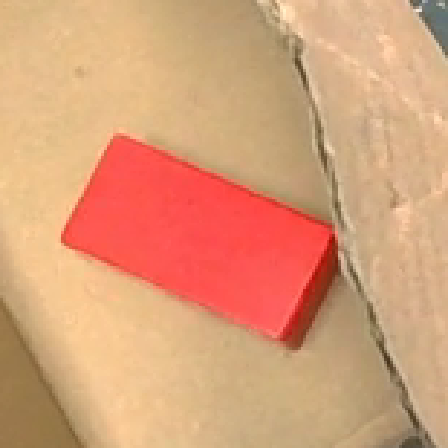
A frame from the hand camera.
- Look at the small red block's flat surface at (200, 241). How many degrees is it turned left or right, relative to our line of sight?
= 17° left
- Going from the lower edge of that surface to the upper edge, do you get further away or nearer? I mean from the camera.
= further away
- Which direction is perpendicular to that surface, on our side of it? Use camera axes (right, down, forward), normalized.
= [-0.27, -0.26, -0.93]
